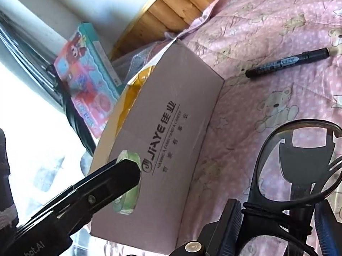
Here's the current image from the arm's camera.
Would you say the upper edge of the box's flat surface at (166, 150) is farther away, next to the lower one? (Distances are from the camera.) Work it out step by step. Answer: Normal (right, down, forward): x=0.50, y=-0.22, z=-0.83
Result: yes
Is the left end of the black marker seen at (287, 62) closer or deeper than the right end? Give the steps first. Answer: Ends: left (245, 74); right (329, 52)
Axis, right to left (right, down, forward): x=-0.48, y=0.11, z=0.87
Result: deeper
